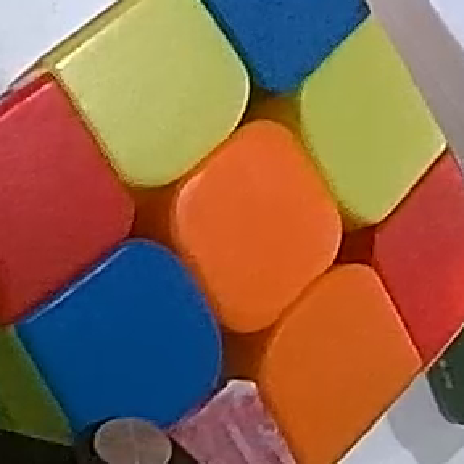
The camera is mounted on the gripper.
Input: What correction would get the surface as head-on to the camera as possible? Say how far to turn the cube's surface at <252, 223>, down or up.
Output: turn it 5 degrees down
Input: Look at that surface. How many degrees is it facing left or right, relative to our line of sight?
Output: 30 degrees right
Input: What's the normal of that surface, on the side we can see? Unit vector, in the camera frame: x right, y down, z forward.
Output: (0.48, -0.07, -0.87)
